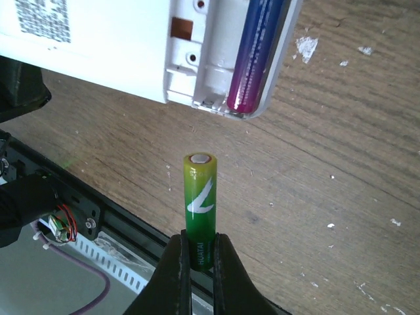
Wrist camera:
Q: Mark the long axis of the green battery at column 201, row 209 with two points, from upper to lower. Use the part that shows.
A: column 200, row 152 and column 201, row 270
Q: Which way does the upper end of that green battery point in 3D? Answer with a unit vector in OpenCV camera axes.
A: x=0.01, y=-0.90, z=-0.43
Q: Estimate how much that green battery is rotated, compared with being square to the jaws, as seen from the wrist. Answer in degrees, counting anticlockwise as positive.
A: -1
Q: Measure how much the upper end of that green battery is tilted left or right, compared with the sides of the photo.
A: 0°
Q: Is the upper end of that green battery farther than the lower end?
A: no
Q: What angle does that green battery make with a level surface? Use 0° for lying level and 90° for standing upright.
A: 7°
